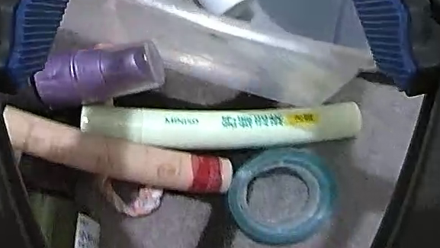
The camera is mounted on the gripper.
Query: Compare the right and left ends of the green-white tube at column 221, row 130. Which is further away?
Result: Right.
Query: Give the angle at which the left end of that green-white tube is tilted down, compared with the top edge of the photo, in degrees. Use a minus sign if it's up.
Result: 1
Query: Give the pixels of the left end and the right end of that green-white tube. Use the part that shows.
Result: column 80, row 122 and column 361, row 117
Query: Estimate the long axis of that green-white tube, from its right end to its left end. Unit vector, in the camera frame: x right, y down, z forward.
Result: x=-0.99, y=0.01, z=-0.15
